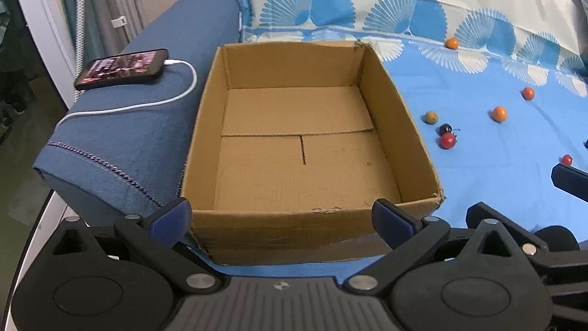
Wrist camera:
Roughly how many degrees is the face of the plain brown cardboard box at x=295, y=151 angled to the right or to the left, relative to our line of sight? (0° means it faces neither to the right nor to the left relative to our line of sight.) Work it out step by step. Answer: Normal (right, down, forward): x=0.01, y=-0.59, z=-0.81
Result: 1° to the right
